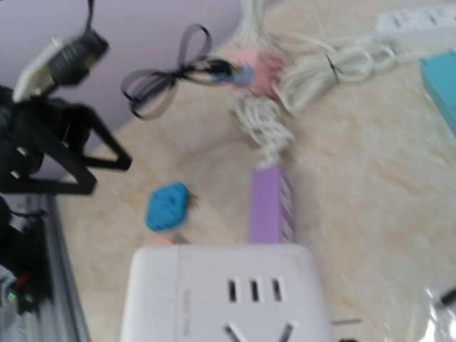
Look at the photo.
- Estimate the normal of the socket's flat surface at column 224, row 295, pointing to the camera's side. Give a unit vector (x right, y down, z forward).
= [0.06, -0.83, -0.55]
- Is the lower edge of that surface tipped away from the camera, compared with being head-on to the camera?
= No
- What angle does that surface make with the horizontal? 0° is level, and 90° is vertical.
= 33 degrees
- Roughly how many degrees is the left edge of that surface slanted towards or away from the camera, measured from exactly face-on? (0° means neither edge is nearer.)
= Towards by 4 degrees
